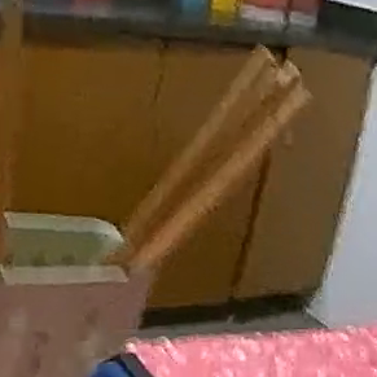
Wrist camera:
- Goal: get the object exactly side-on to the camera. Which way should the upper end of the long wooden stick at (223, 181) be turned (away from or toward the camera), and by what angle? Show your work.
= Ends: upper (308, 86); lower (132, 272)
Axis, lower to upper (right, down, forward): (0.69, -0.69, -0.22)
Result: Turn it 11° away from the camera
